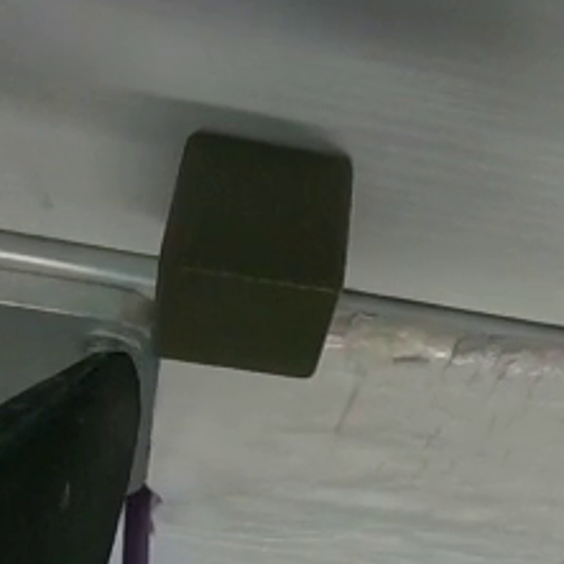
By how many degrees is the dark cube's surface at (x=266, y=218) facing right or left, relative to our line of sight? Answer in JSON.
{"direction": "right", "degrees": 7}
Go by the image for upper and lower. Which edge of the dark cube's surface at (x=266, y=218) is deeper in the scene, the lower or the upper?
Upper
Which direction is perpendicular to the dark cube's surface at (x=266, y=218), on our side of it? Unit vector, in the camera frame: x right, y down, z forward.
x=0.11, y=-0.56, z=-0.82
